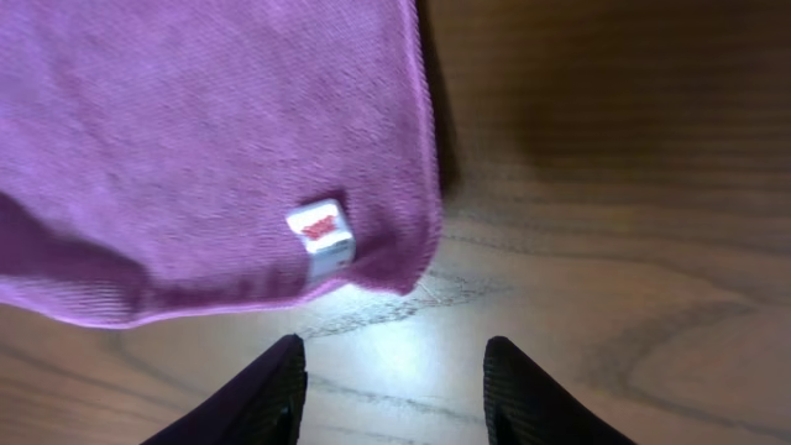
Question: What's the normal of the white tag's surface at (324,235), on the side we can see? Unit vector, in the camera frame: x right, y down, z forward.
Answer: (-0.25, 0.30, -0.92)

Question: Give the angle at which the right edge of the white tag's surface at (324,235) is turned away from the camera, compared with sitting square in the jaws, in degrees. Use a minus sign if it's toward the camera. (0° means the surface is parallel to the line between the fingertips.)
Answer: -15

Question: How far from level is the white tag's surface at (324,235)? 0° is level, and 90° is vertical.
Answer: 4°

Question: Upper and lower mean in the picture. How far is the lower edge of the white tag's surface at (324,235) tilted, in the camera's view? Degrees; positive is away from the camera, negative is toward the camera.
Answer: 21

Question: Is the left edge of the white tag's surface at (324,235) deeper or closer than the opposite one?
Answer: deeper

